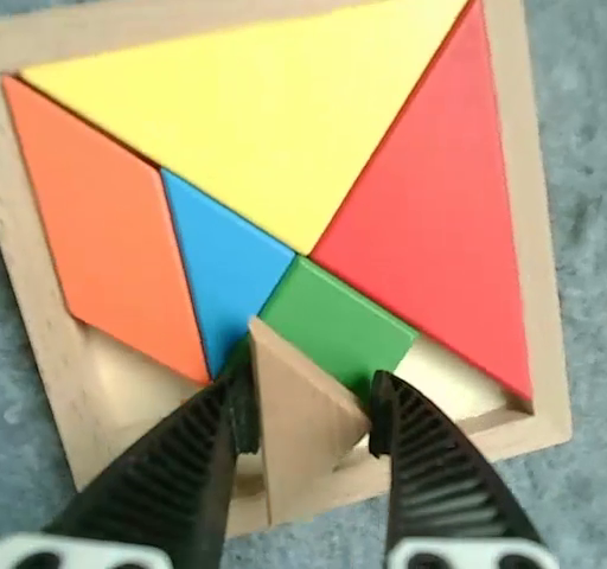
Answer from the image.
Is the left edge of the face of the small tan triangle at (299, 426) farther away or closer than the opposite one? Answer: closer
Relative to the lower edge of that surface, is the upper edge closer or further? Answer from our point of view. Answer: closer
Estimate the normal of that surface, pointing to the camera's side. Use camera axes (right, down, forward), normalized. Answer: [0.17, 0.28, -0.95]
